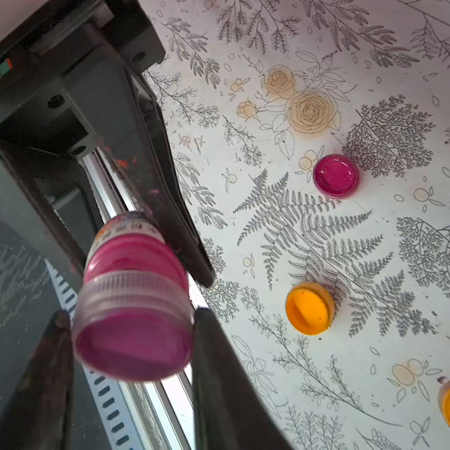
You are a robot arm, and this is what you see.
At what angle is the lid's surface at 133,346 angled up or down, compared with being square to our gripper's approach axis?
6 deg up
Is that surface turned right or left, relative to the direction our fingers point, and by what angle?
1 deg left
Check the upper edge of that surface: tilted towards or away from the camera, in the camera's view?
Towards the camera
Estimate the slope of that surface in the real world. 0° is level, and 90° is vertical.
42 deg
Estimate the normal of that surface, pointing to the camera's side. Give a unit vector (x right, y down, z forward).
x=0.21, y=0.56, z=-0.80
